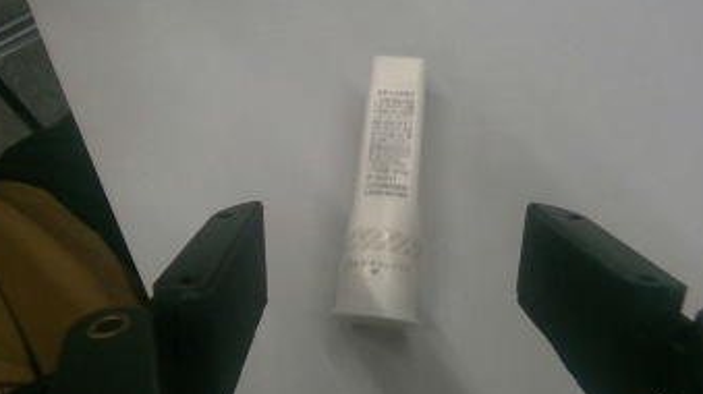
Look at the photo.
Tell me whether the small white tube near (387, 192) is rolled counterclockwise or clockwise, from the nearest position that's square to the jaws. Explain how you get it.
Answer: Ends: upper (400, 57); lower (374, 324)
Axis, lower to upper (right, down, forward): (0.12, -0.93, 0.35)
Fingers: (-0.02, -0.29, 0.96)
Result: clockwise
